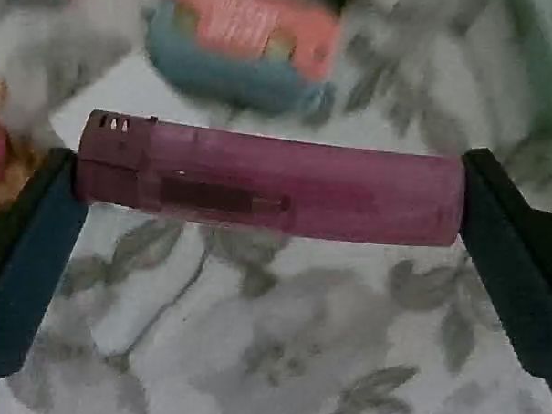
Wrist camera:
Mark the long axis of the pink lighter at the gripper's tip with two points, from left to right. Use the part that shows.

(78, 151) and (463, 208)

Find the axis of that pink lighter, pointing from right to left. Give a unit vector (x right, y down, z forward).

[-0.99, -0.15, -0.04]

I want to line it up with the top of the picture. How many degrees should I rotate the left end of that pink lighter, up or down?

Turn it 8 degrees down.

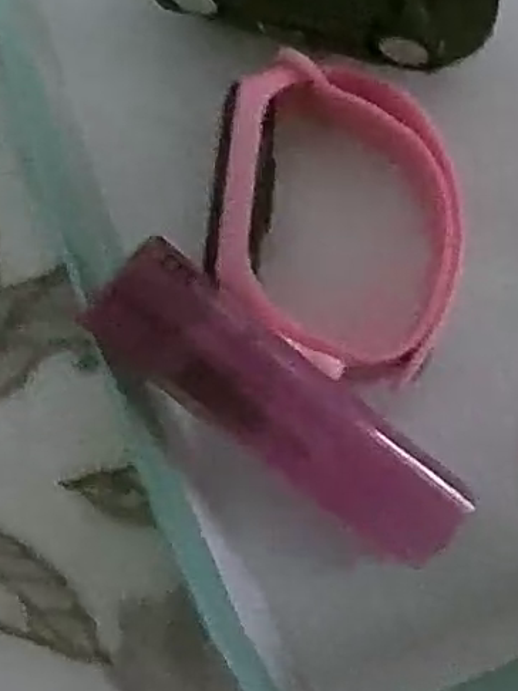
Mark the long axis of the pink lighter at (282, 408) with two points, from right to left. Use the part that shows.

(452, 538) and (116, 271)

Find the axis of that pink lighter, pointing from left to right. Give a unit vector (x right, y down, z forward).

[0.74, 0.62, 0.24]

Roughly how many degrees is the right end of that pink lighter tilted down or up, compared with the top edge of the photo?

39 degrees down.

